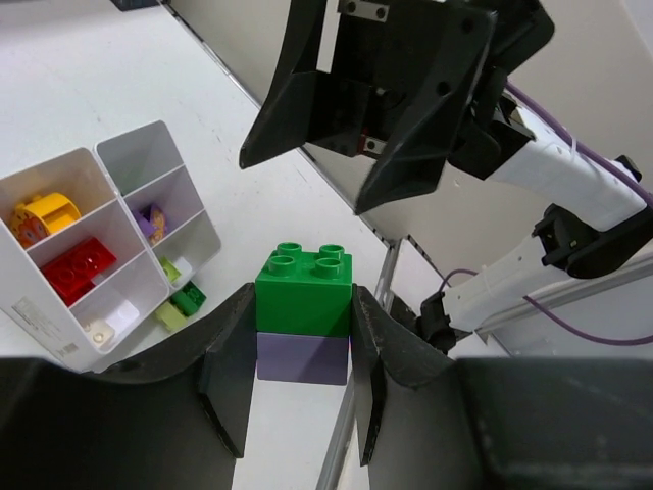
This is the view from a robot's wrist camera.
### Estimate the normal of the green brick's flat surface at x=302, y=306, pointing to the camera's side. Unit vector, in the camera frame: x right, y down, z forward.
(-0.05, 0.23, -0.97)

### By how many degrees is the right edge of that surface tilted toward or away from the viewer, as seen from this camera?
toward by 7°

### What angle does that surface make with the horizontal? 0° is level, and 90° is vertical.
65°

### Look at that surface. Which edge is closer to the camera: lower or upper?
upper

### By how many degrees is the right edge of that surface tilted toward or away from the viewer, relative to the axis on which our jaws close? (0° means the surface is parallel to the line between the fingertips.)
toward by 3°

